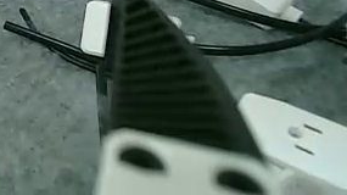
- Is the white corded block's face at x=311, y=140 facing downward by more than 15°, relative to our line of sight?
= nope
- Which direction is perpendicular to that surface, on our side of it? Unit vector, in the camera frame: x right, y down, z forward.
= x=0.00, y=-0.64, z=-0.77
